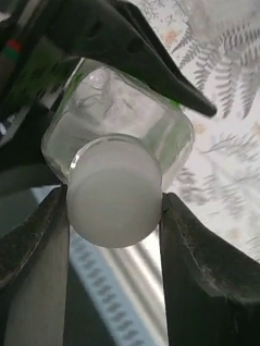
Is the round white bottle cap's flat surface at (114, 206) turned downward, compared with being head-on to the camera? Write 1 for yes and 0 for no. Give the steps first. Normal (right, down, forward): x=0.05, y=0.42, z=-0.91
Result: 1
